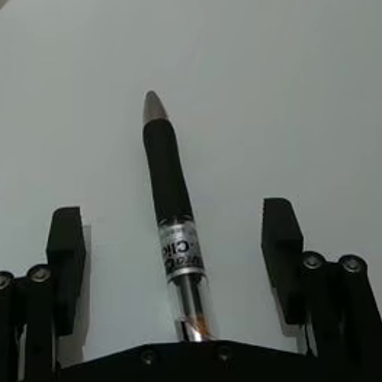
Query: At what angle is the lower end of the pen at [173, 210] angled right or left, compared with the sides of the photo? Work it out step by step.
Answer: Ends: lower [200, 341]; upper [149, 92]
Result: Right by 12°
